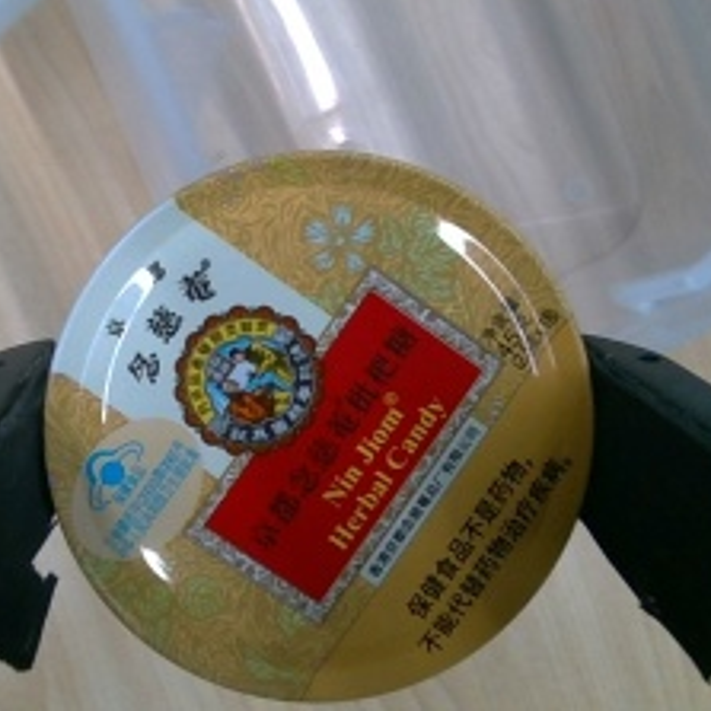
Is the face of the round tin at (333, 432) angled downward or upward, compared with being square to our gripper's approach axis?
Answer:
up
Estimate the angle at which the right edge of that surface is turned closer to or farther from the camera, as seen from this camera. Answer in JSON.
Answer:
{"direction": "farther", "degrees": 7}
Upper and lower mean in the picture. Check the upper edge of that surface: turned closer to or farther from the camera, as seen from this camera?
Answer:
closer
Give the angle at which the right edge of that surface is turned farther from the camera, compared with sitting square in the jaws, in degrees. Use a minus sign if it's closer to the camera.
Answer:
1
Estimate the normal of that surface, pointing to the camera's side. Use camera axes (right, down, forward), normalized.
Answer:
(0.16, 0.10, -0.98)
